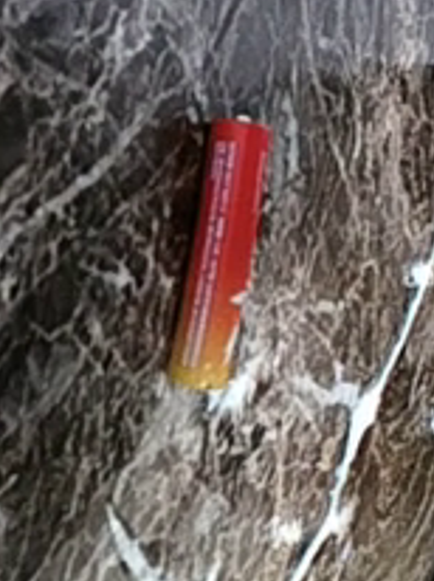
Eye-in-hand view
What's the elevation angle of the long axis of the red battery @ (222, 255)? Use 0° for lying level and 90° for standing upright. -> 0 deg
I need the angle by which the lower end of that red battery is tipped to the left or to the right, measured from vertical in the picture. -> to the left by 11 deg
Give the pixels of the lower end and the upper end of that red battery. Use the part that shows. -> (194, 388) and (244, 121)
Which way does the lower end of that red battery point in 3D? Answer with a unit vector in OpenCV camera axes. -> (-0.19, 0.98, 0.02)
